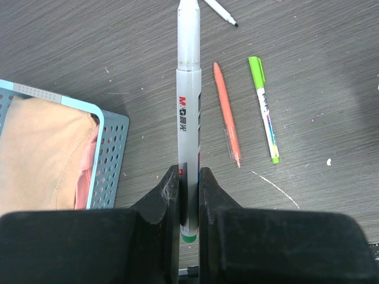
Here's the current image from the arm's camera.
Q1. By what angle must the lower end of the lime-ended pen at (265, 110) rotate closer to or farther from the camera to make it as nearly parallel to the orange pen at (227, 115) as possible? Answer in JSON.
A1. {"turn": "farther", "degrees": 1}

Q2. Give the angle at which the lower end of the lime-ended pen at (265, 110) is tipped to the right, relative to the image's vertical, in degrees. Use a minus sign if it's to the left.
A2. 12

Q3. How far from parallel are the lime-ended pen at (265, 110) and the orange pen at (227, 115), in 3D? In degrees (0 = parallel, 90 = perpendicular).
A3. 1°

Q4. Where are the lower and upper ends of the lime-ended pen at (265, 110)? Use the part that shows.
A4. (276, 163) and (253, 56)

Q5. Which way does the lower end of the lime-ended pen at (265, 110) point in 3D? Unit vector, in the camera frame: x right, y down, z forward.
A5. x=0.23, y=0.97, z=0.05

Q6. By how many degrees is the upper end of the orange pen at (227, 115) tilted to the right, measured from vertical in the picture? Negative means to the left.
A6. -13

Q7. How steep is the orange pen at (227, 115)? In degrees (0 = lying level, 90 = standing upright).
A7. 1°

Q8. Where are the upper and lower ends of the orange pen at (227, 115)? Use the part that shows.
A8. (215, 62) and (239, 167)

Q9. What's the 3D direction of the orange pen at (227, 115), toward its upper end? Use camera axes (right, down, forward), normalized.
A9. x=-0.23, y=-0.97, z=-0.06

